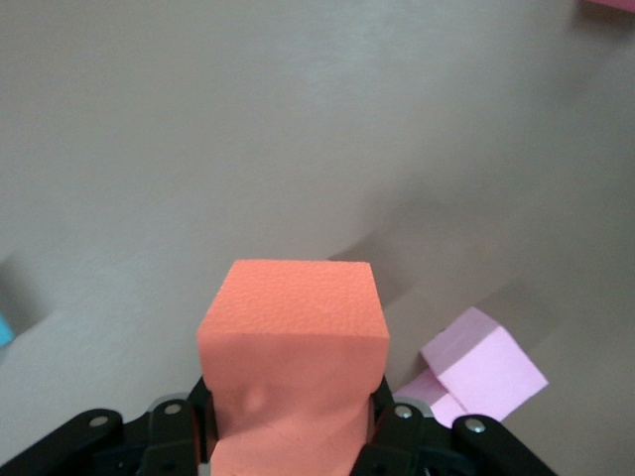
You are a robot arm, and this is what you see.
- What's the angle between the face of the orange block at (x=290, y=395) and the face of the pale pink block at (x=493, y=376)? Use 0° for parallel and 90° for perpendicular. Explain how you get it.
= Normal (right, down, forward): [0.00, 0.33, -0.94]
Other normal: [0.00, 0.08, -1.00]
Result: 15 degrees
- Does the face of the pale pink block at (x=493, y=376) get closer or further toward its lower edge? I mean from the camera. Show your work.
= Normal (right, down, forward): [0.00, 0.08, -1.00]
Result: Further
